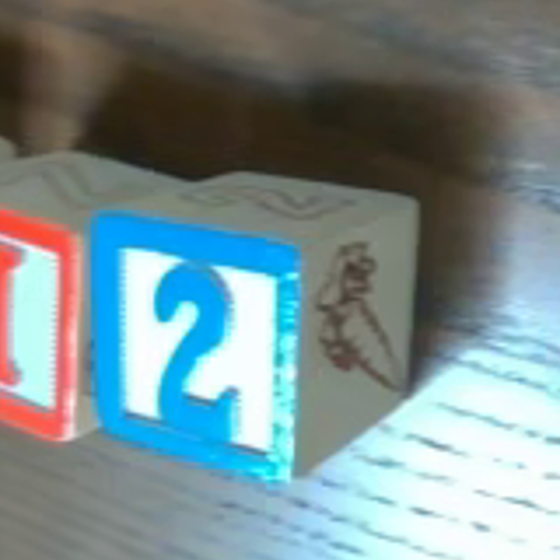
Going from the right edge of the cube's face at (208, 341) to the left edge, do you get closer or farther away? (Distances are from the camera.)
farther away

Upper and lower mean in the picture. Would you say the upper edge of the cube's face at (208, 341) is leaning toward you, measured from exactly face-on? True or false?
true

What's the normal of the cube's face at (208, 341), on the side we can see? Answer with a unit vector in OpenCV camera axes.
x=-0.54, y=0.22, z=-0.81

